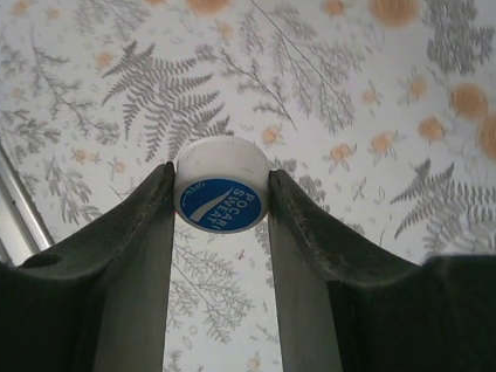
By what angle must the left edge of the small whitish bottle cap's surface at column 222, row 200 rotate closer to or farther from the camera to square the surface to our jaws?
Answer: Turn it 2 degrees closer to the camera.
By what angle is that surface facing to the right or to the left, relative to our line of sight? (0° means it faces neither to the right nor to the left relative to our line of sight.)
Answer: 4 degrees left.
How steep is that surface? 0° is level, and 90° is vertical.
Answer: 50 degrees.
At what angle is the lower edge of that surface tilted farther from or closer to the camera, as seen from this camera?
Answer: 49 degrees farther.
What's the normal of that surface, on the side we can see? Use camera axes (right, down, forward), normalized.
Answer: [-0.01, 0.73, -0.69]
